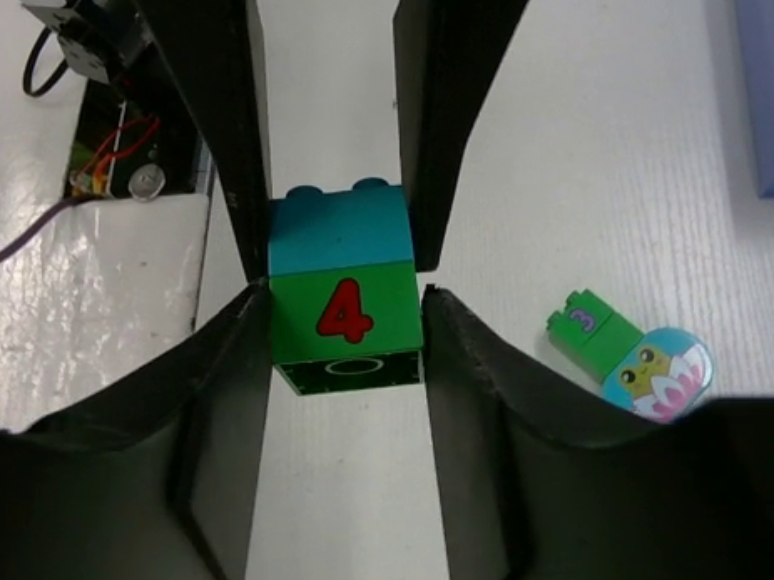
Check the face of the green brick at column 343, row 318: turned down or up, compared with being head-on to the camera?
Up

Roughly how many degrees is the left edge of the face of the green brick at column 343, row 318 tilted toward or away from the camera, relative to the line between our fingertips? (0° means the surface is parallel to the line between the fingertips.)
Away from the camera by 6°

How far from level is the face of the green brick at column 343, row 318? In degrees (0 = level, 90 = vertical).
8°

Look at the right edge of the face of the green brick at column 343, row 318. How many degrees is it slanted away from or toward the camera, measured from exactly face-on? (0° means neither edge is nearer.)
Toward the camera by 7°

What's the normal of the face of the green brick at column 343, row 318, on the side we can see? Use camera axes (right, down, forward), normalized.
x=-0.06, y=-0.32, z=-0.94

